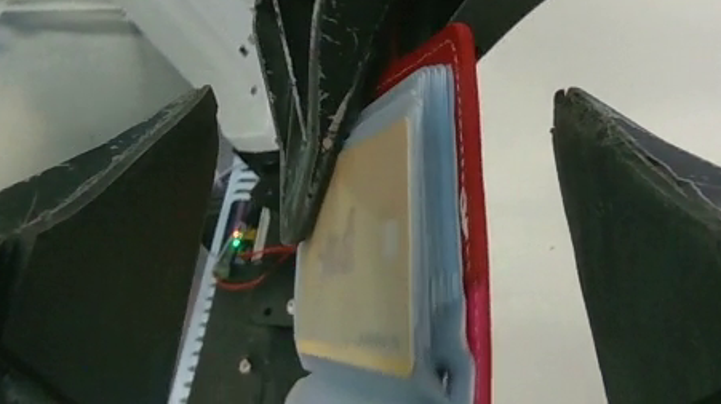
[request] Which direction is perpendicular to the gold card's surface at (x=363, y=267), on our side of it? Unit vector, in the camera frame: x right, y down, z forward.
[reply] [-0.94, -0.09, -0.34]
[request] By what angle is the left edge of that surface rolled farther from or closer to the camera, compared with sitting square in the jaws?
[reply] Farther by 67 degrees.
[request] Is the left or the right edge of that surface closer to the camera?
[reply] Right.
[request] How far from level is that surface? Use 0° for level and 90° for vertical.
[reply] 63 degrees.
